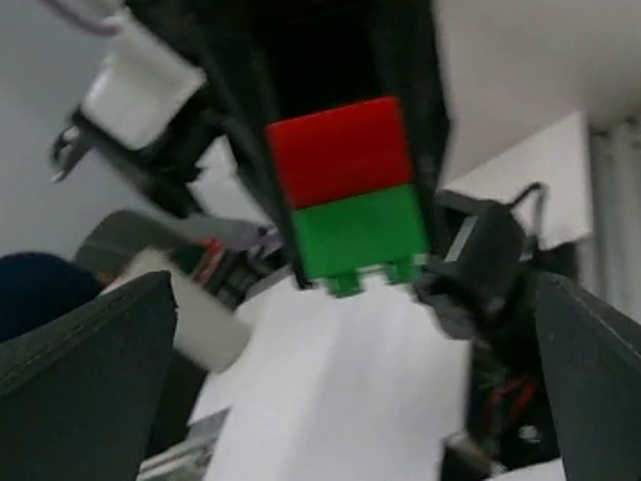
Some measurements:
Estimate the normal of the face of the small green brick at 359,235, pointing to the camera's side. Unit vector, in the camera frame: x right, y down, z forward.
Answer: (0.00, 0.15, -0.99)
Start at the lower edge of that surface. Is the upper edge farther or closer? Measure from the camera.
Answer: closer
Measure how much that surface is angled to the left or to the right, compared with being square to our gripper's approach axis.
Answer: 7 degrees to the right
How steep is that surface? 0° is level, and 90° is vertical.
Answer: 74 degrees
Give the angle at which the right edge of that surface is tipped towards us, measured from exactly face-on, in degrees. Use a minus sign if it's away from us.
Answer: -3
